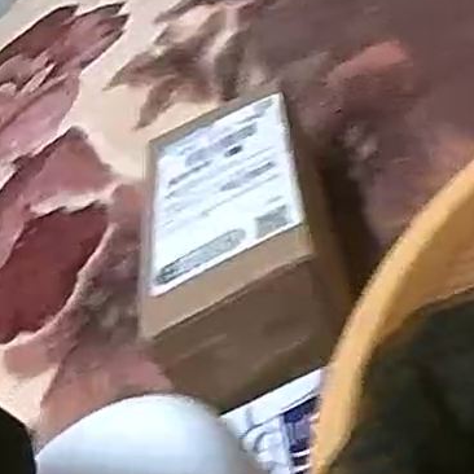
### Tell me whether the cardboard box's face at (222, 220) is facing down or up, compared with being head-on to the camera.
up

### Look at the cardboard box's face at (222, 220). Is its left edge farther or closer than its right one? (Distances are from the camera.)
farther

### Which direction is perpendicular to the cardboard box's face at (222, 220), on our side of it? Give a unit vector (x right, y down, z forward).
(-0.46, -0.70, -0.55)

